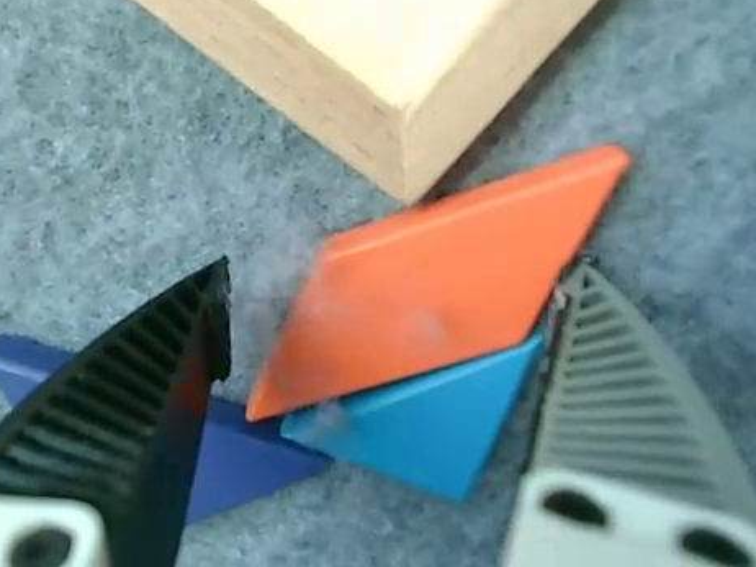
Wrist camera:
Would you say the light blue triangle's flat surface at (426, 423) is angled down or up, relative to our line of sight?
down
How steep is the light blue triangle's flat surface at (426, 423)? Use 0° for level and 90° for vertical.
3°
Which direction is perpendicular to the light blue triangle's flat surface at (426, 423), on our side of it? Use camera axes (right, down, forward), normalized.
(-0.02, 0.44, -0.90)
